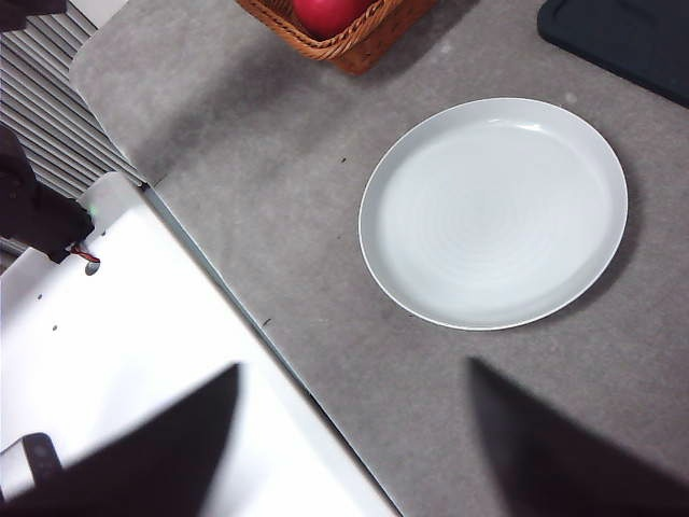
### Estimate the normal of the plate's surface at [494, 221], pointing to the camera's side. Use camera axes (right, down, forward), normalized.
x=-0.38, y=-0.35, z=-0.85

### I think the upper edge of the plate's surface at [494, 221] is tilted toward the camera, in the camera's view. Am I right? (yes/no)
no

